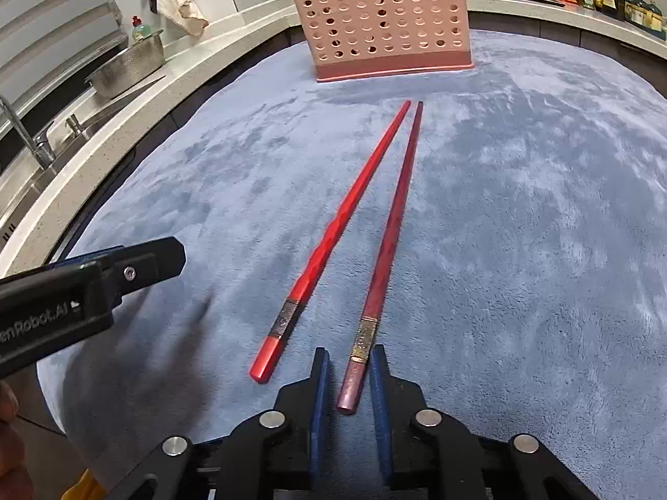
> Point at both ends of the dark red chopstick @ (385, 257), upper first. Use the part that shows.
(421, 101) and (343, 413)
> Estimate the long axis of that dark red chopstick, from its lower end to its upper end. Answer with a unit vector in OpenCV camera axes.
x=0.29, y=-0.76, z=0.58
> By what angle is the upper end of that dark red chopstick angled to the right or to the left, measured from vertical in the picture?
right by 14 degrees
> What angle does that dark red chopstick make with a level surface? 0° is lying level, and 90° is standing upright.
1 degree
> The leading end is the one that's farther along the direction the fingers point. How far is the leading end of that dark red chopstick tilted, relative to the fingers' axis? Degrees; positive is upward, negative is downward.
43
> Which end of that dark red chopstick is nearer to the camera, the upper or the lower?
lower
